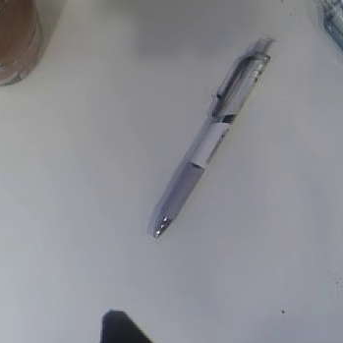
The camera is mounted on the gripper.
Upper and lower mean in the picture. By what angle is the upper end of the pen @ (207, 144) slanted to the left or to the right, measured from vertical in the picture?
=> 29 deg to the right
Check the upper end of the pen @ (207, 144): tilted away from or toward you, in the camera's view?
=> Away from me
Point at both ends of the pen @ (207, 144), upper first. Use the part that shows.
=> (266, 37) and (156, 237)
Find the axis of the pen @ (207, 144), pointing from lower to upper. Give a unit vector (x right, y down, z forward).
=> (0.46, -0.88, 0.10)
